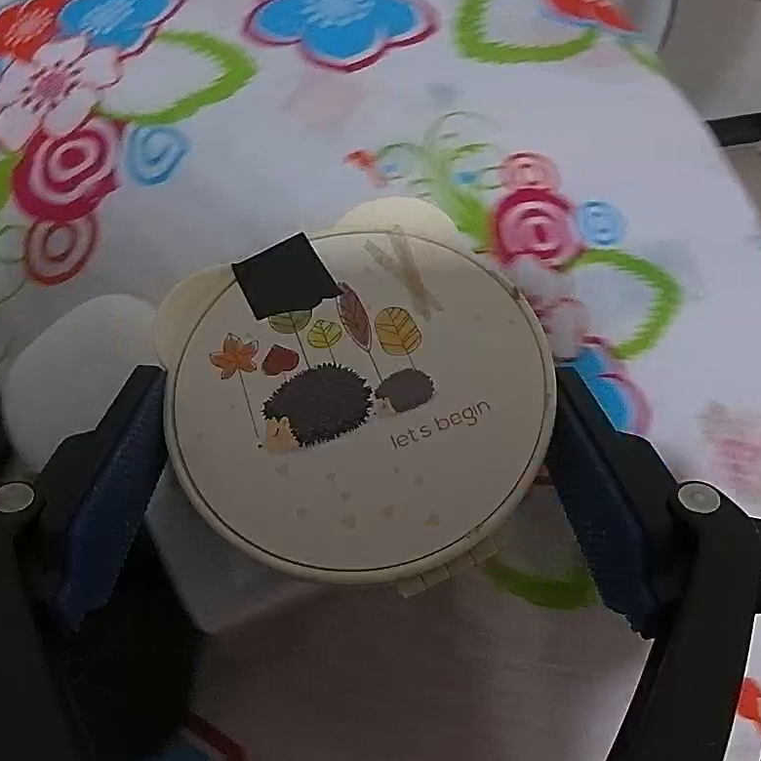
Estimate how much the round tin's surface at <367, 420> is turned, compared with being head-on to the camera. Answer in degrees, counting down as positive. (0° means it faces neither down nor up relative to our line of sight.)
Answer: -20
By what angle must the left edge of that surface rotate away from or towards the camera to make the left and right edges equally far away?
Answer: turn it towards the camera by 7 deg
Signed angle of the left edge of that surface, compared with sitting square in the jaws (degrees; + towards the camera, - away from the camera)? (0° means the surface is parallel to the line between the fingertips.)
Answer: -8
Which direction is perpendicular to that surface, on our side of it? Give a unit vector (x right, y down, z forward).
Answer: x=-0.10, y=-0.40, z=-0.91
